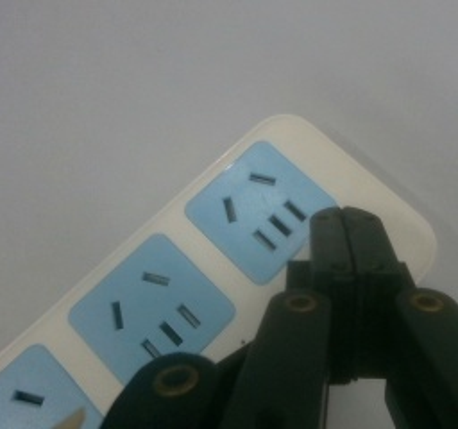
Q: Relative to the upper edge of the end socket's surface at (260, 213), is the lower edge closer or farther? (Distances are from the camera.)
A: Closer
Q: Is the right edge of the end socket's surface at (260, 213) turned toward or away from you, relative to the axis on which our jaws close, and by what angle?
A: 2° away
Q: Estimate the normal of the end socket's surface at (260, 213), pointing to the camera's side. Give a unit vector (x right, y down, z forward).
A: (-0.15, -0.32, -0.94)
